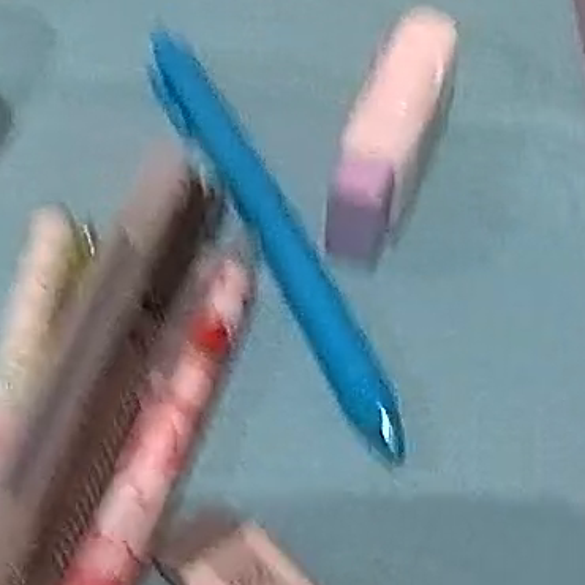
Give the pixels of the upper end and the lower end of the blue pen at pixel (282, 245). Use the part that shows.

(149, 35) and (402, 462)

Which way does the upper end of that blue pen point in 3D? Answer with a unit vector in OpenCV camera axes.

(-0.38, -0.70, 0.60)

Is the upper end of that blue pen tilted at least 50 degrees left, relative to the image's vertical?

No

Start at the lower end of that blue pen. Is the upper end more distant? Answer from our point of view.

Yes

